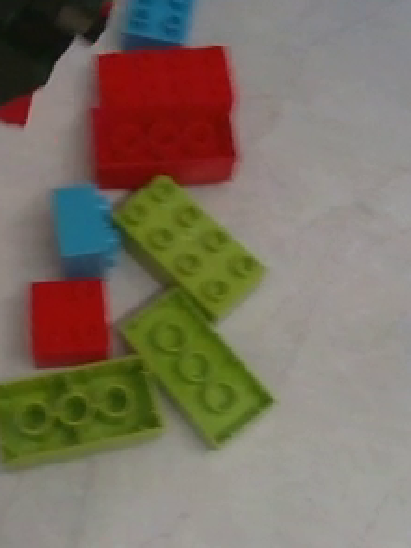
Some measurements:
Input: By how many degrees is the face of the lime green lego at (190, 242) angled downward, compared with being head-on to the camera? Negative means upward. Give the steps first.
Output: Normal (right, down, forward): (0.14, -0.42, -0.90)
Result: -27
